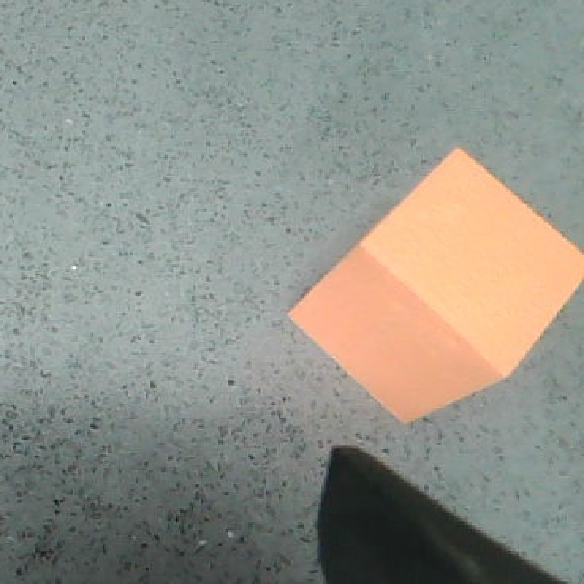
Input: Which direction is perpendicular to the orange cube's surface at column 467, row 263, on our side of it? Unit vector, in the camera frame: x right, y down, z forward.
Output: [0.37, -0.39, -0.84]
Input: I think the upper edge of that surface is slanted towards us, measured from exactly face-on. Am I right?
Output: No.
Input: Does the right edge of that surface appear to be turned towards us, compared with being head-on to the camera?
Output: No.
